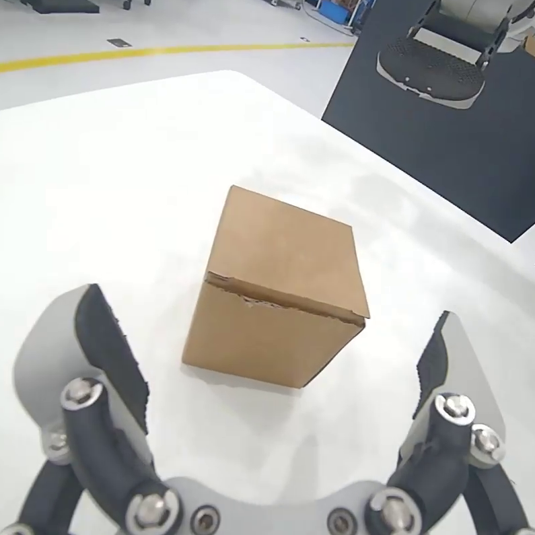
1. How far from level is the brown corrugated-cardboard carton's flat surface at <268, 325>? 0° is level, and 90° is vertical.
87°
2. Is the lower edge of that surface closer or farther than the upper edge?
farther
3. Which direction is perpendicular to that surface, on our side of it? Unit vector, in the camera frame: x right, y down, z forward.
x=-0.07, y=0.68, z=-0.73
